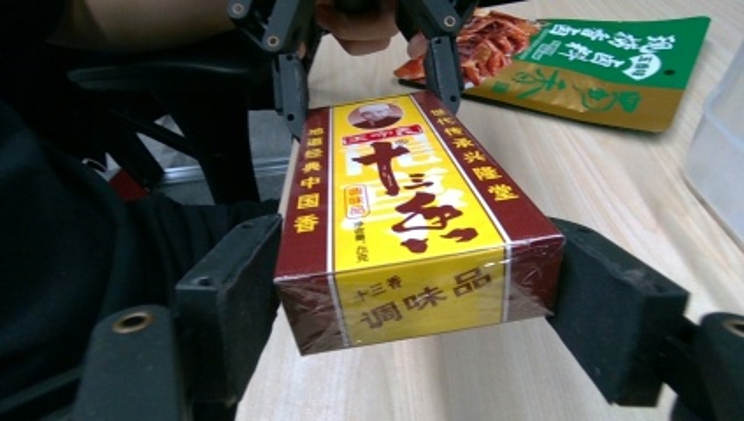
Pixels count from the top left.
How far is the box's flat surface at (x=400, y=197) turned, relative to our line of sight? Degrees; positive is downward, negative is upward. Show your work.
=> Normal (right, down, forward): [-0.09, -0.81, -0.59]
Result: -56
